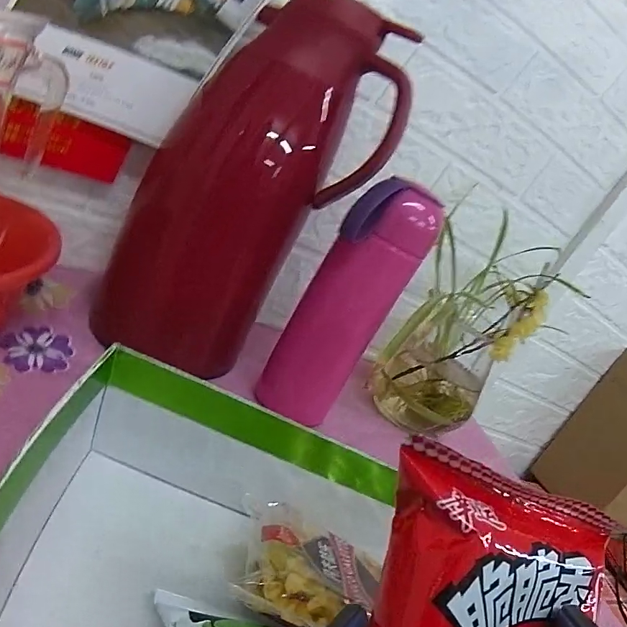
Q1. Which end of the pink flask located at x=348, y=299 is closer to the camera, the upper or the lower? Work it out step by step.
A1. Ends: upper x=420, y=187; lower x=283, y=416
Axis, lower to upper (right, down, forward): x=0.45, y=-0.83, z=-0.33
Result: The upper end.

